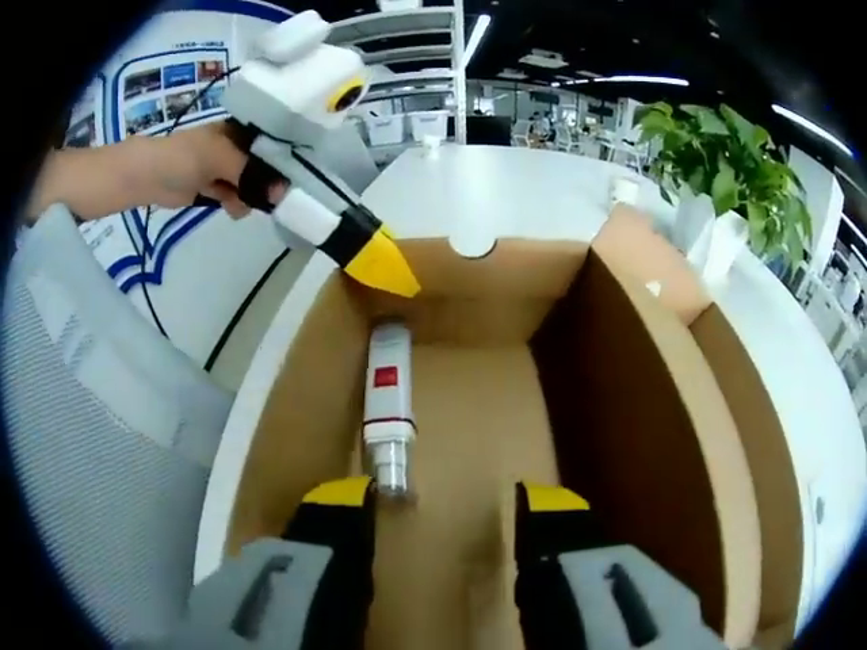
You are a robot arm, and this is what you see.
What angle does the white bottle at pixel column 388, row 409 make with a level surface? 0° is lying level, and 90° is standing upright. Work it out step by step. Ends: upper column 391, row 322; lower column 389, row 496
Axis, lower to upper (right, down, forward): x=-0.07, y=-0.70, z=0.71
Up: x=-0.08, y=-0.74, z=-0.67
Result: 3°
